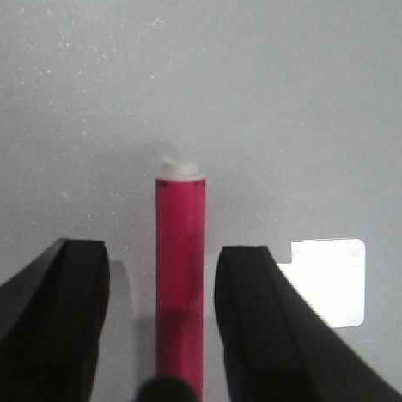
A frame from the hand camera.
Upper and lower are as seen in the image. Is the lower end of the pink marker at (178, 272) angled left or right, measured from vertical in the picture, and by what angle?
0 degrees.

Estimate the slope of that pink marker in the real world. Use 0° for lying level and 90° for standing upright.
3 degrees.

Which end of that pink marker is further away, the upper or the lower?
The lower end.

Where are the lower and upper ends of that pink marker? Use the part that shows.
(178, 400) and (179, 160)

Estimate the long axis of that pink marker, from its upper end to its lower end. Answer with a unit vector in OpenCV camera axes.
(-0.01, 0.98, 0.19)

